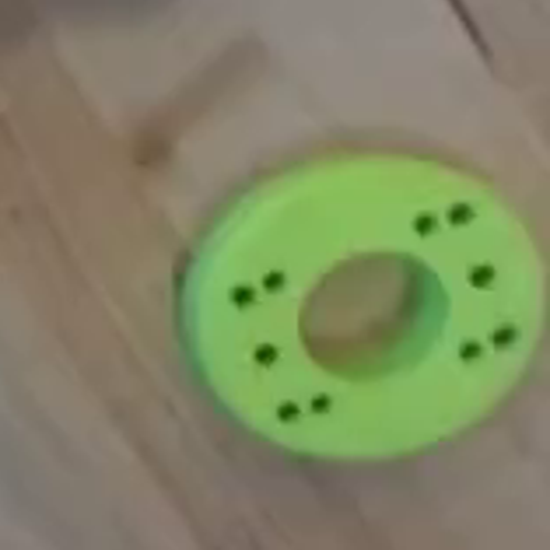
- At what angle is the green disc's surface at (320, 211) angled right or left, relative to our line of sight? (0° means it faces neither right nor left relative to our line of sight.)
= 23° right
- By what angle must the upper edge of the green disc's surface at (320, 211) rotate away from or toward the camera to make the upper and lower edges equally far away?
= turn it 12° away from the camera
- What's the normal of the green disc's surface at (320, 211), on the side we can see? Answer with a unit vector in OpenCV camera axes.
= [0.36, 0.23, -0.90]
